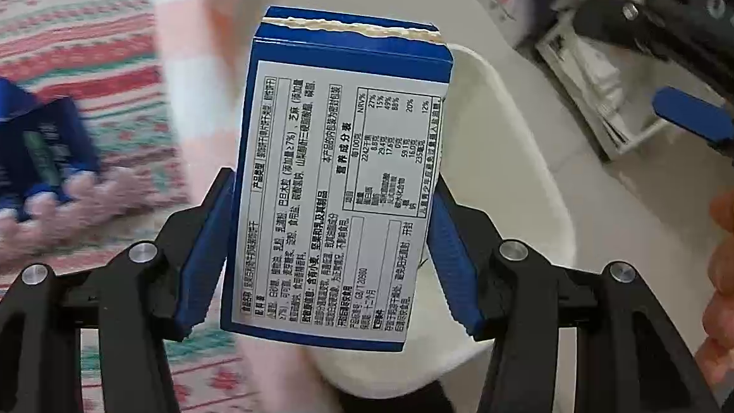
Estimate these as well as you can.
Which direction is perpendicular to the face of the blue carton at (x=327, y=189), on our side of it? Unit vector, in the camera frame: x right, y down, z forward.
x=0.11, y=0.20, z=-0.97
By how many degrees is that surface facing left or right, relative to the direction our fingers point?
0°
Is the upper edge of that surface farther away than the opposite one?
no
